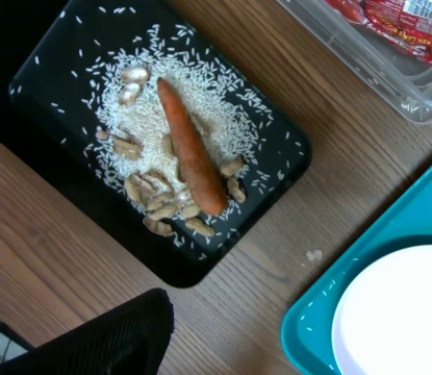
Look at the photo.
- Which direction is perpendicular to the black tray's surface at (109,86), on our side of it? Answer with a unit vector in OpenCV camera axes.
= x=-0.35, y=0.16, z=-0.92
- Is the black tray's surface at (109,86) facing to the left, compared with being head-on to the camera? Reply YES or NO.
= YES
